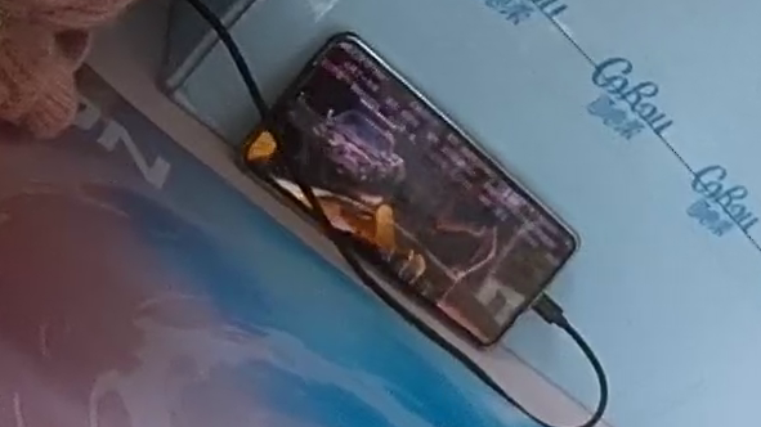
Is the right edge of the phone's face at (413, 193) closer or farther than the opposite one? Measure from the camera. Farther.
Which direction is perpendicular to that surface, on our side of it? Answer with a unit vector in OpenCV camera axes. x=0.25, y=0.23, z=-0.94
